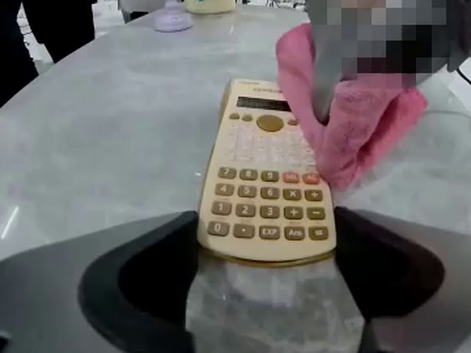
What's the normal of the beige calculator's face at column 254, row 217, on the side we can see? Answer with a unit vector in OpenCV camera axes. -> (0.00, -0.53, -0.85)
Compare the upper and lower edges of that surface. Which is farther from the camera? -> The upper edge.
